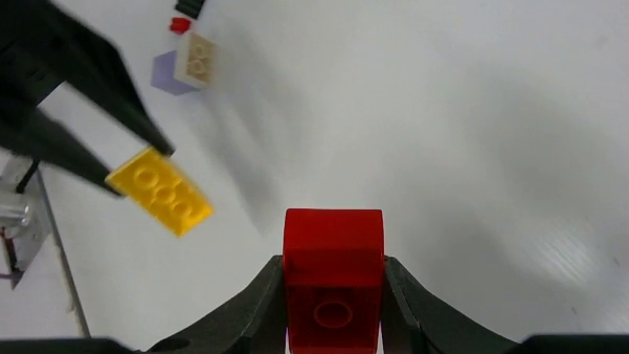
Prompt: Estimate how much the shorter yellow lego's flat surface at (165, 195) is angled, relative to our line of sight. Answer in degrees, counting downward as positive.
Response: 19

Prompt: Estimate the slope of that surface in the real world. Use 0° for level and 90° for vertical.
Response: 66°

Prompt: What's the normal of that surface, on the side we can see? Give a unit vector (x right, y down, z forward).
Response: x=0.39, y=0.29, z=-0.87

